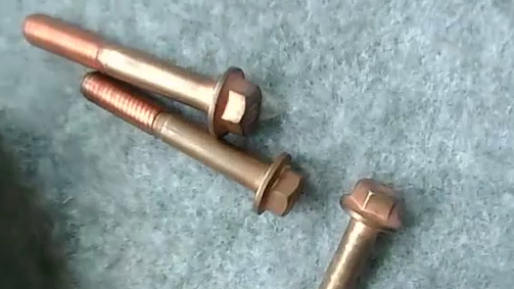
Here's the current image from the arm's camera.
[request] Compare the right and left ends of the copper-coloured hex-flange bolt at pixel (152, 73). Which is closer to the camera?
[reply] The right end
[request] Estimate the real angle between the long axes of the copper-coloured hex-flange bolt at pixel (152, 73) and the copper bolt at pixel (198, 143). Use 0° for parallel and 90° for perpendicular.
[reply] 6°
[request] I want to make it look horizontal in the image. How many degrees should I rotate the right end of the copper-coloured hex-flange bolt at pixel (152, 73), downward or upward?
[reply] Turn it upward by 21°
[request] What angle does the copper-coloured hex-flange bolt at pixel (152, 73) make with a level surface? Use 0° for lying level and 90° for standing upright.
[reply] 7°
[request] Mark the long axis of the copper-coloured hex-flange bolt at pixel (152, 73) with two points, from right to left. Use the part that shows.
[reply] (259, 115) and (23, 23)
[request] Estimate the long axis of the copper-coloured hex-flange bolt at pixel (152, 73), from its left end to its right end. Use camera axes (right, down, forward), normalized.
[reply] (0.88, 0.34, -0.33)
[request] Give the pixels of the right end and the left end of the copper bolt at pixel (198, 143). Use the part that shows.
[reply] (297, 198) and (82, 79)
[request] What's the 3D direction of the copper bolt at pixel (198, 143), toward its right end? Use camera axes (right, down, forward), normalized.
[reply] (0.84, 0.44, -0.32)
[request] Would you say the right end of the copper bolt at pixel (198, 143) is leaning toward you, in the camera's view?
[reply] Yep
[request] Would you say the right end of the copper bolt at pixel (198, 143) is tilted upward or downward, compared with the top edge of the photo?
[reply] Downward
